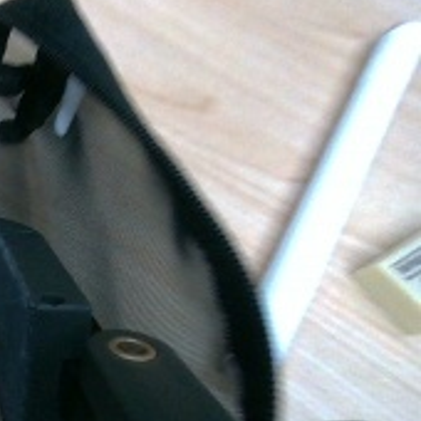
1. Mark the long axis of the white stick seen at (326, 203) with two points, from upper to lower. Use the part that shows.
(407, 20) and (261, 358)
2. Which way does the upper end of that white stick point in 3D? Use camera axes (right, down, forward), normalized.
x=0.32, y=-0.76, z=0.56
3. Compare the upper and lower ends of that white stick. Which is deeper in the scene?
Upper.
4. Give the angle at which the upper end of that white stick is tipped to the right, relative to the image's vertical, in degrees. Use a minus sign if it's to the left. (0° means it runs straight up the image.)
23
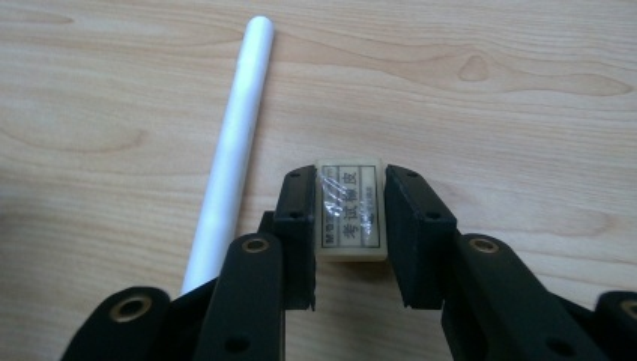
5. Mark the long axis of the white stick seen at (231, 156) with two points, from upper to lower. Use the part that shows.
(263, 17) and (200, 294)
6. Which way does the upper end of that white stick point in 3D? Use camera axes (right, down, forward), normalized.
x=0.09, y=-0.91, z=0.40
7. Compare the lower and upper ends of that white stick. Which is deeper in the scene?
Upper.
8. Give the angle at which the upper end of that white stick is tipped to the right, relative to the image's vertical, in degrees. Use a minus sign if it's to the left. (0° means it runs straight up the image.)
13
